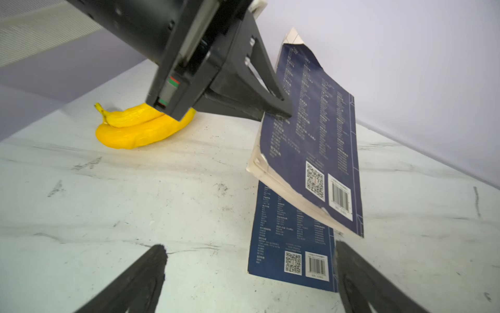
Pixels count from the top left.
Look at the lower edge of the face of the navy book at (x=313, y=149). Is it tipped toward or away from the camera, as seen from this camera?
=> toward
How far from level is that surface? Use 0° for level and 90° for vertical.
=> 30°
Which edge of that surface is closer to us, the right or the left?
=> left
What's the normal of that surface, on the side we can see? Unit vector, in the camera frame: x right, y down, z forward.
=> x=0.56, y=-0.34, z=-0.76
